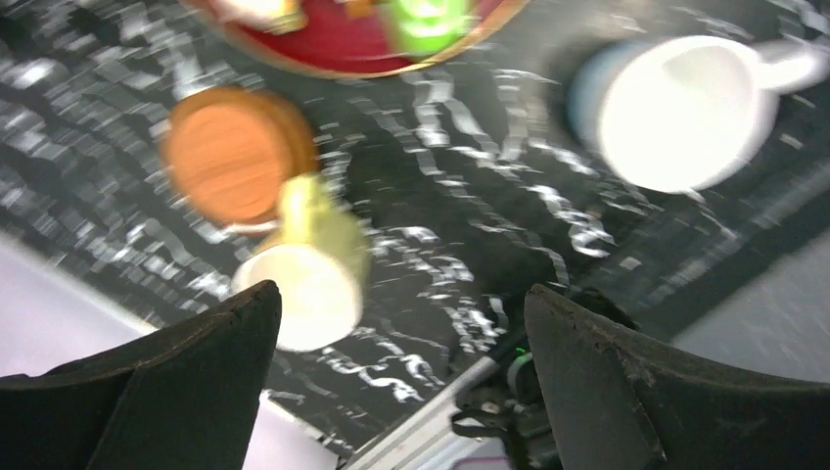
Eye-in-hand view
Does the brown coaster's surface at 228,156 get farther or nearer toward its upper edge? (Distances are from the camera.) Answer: Nearer.
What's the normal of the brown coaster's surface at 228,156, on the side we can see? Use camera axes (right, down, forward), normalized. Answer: (-0.06, 0.41, -0.91)
